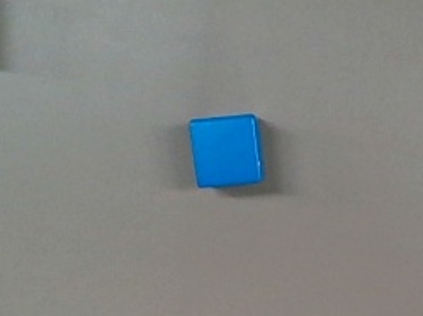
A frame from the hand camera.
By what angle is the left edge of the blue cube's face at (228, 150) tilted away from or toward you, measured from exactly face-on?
5 degrees away
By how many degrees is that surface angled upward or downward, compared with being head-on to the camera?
5 degrees down
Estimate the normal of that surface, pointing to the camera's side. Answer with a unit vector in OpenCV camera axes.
(-0.12, 0.11, -0.99)
